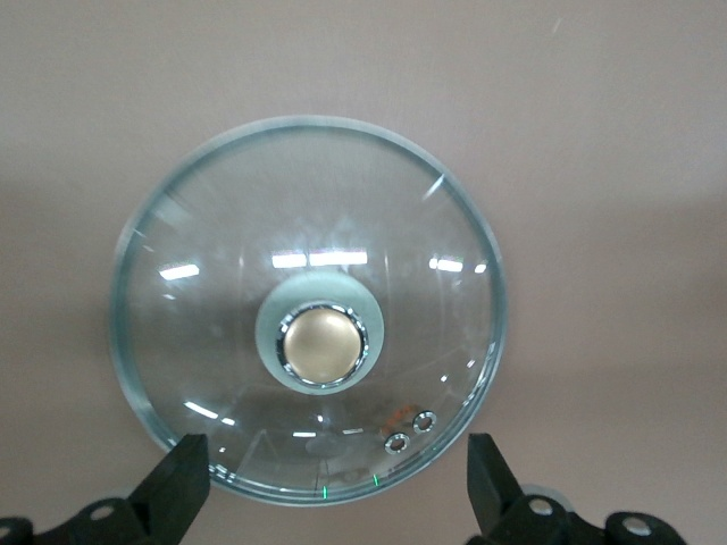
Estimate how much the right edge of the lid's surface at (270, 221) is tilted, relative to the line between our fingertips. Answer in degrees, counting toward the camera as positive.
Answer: -8
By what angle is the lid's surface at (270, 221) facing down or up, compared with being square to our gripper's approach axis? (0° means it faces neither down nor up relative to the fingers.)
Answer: 1° down.
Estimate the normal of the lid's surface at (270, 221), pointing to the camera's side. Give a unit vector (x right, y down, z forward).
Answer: x=0.12, y=0.09, z=-0.99
